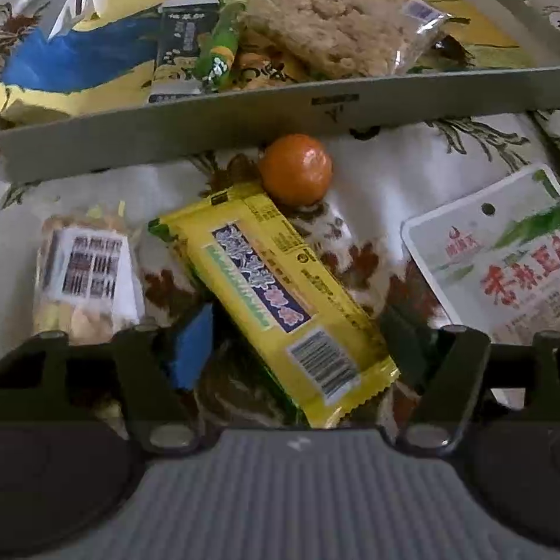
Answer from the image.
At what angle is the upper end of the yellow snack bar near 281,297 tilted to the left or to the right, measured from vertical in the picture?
39 degrees left

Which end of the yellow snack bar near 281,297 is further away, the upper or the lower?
upper

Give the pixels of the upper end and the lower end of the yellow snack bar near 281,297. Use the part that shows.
195,187 and 371,403

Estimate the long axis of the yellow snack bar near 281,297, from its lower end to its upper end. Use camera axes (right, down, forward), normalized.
(-0.58, -0.71, 0.40)

